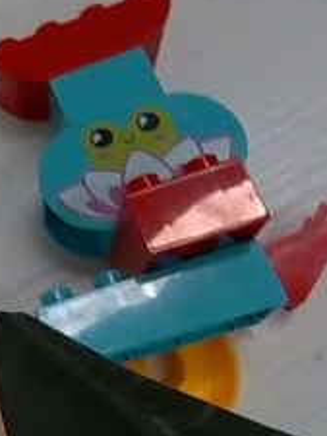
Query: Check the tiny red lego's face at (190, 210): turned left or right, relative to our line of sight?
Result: right
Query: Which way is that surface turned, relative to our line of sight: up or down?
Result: up
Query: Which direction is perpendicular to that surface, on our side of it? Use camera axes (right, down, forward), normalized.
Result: (0.15, -0.26, -0.96)
